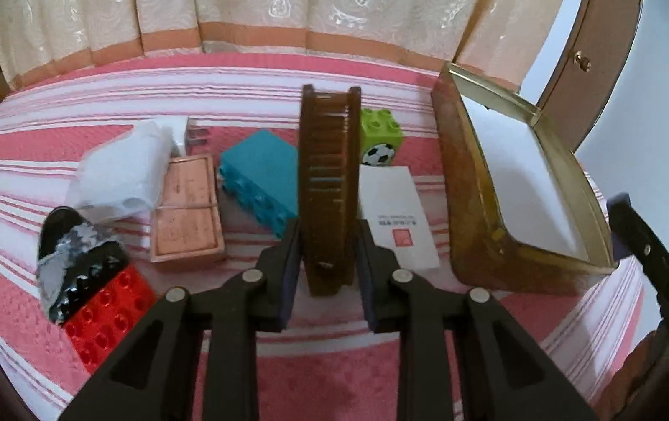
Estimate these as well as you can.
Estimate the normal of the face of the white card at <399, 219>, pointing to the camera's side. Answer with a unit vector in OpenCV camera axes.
[0.20, -0.56, -0.80]
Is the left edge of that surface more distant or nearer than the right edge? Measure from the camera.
nearer
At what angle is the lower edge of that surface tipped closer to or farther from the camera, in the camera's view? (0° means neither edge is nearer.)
closer by 36°
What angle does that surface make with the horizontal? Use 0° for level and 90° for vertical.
1°
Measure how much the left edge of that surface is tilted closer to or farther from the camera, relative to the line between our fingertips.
closer by 9°
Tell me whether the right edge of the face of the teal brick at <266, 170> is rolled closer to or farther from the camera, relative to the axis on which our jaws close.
farther
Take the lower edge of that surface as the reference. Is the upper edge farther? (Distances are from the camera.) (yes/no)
yes
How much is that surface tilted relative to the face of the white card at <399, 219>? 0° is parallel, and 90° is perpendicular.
0°
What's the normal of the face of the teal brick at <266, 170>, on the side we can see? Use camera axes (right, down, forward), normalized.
[0.19, -0.56, -0.81]
